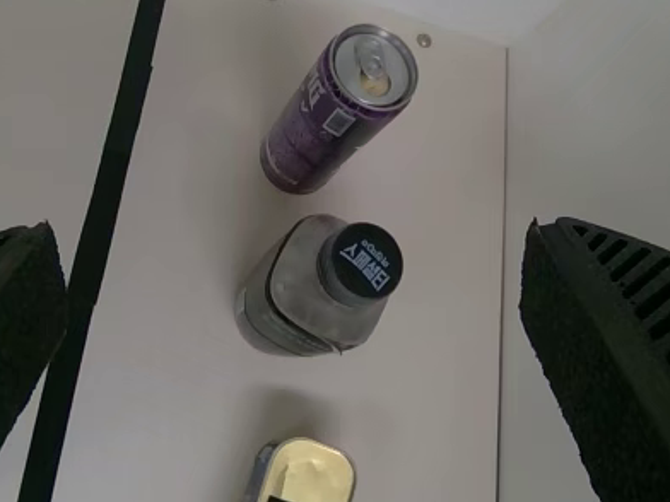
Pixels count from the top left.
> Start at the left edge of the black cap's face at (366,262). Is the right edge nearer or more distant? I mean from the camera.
More distant.
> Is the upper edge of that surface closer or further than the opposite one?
Further.
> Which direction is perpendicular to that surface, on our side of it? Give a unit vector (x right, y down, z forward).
[0.31, -0.23, -0.92]
